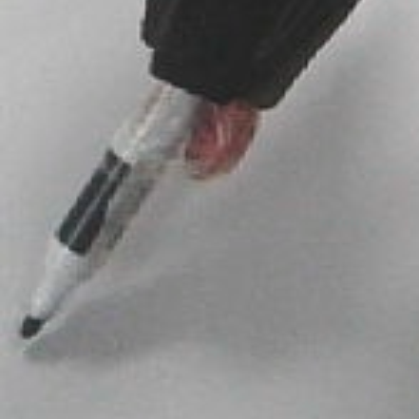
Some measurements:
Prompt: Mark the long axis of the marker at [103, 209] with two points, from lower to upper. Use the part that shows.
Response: [21, 336] and [182, 90]

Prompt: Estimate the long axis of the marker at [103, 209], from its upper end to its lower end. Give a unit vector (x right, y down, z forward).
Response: [-0.40, 0.66, 0.64]

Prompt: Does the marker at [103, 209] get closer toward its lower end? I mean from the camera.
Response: No

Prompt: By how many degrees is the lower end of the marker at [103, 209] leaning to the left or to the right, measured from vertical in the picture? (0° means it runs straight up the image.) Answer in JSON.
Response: {"direction": "left", "degrees": 33}

